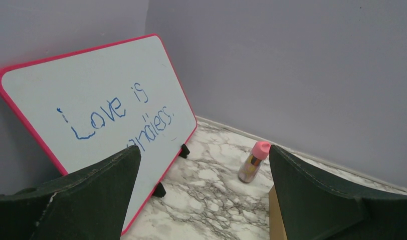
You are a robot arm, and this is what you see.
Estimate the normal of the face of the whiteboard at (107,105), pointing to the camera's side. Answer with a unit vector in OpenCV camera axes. (0.88, -0.20, -0.43)
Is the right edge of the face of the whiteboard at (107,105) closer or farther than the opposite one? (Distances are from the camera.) Farther
